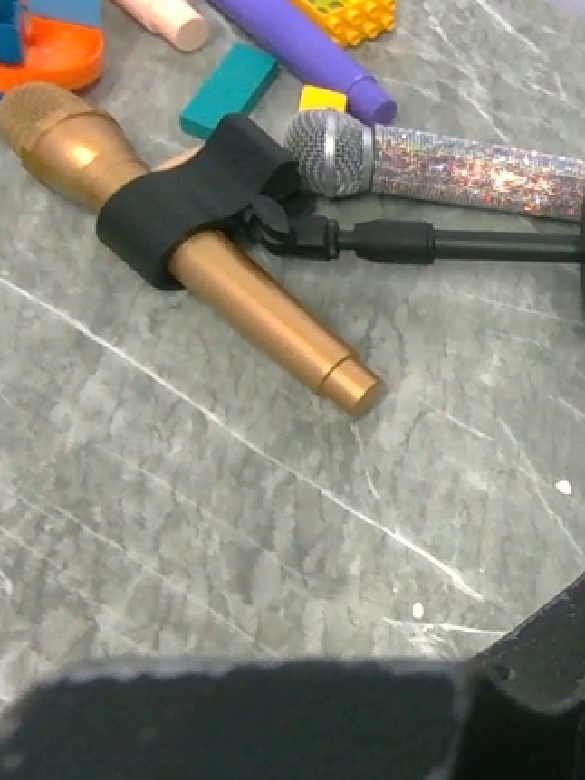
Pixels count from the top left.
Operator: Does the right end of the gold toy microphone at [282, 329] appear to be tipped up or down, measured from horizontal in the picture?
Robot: Down
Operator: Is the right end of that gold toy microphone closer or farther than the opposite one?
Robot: Closer
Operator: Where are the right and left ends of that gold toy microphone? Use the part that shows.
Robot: [373, 404] and [180, 244]
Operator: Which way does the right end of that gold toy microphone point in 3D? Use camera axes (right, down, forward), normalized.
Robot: x=0.69, y=0.63, z=-0.34
